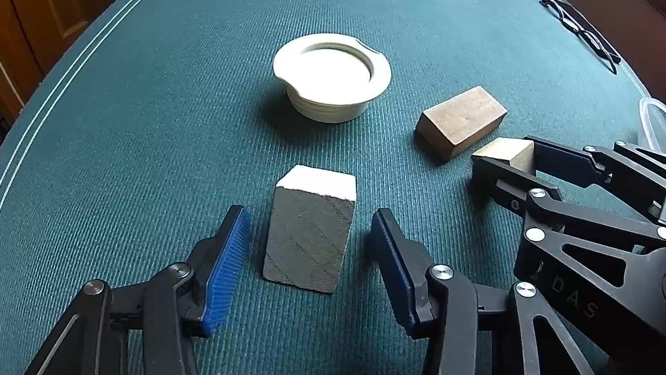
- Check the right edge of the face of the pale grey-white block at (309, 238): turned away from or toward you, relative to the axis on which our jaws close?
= Toward me
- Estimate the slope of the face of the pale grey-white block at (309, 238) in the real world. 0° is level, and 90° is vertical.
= 45°
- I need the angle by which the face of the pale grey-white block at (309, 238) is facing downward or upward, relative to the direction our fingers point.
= Upward by 11°
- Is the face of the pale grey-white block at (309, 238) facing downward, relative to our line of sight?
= Yes
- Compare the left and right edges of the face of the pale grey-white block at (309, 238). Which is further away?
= The left edge
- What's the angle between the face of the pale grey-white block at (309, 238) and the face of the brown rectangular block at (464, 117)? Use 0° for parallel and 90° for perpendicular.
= 44°
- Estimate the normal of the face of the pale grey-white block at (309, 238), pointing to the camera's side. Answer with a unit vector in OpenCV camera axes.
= [-0.08, 0.24, -0.97]
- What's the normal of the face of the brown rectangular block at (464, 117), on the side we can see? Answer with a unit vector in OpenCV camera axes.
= [0.09, -0.49, -0.87]
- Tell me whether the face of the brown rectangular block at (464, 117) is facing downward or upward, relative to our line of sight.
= Upward
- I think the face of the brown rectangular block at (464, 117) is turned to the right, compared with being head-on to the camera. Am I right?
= Yes
